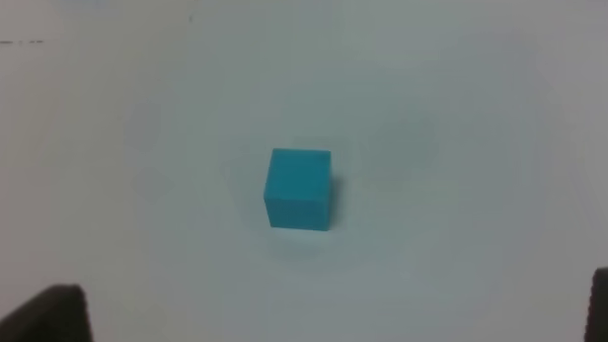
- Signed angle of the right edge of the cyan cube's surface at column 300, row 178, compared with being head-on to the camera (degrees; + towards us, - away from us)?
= 5
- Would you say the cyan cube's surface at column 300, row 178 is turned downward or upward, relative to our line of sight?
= up
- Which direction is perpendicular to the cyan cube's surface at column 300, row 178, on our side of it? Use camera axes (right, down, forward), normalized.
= x=-0.06, y=-0.56, z=-0.83
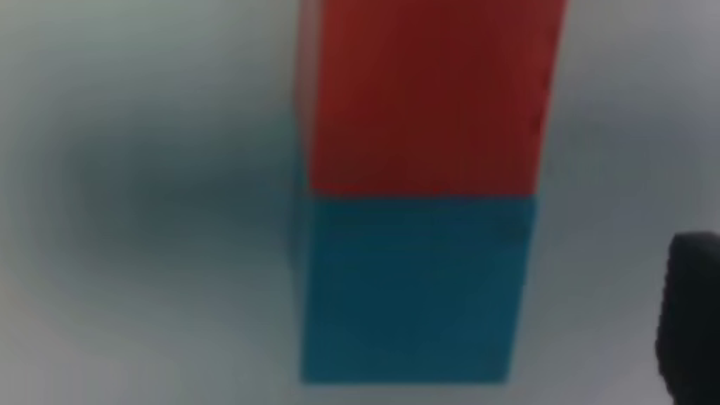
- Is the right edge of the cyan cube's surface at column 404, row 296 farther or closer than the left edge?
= farther
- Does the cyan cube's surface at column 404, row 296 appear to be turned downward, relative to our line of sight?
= yes
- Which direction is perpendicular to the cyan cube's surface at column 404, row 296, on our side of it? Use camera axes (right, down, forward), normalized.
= x=0.16, y=0.43, z=-0.89
